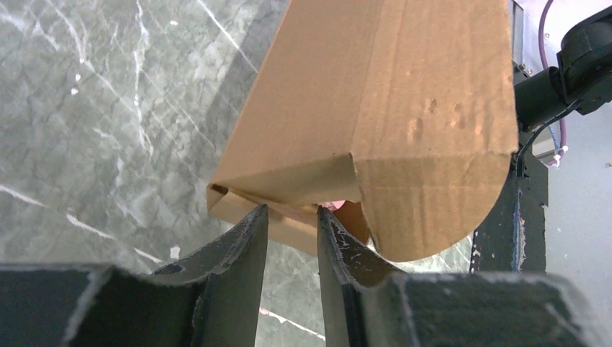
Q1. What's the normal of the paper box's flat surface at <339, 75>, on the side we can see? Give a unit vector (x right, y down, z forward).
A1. x=-0.63, y=-0.50, z=-0.60

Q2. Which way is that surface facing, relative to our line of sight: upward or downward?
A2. Up

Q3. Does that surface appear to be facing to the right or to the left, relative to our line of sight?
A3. Left

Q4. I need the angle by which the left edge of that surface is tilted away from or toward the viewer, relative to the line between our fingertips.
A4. Away by 39 degrees

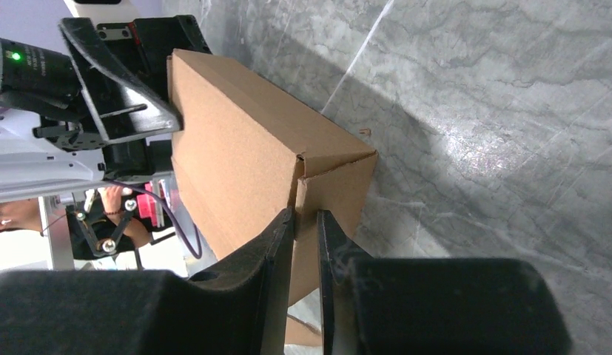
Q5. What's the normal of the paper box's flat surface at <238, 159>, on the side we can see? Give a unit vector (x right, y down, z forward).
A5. x=-0.80, y=0.18, z=-0.57

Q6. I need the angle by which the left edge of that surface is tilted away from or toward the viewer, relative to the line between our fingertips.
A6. Away by 50 degrees

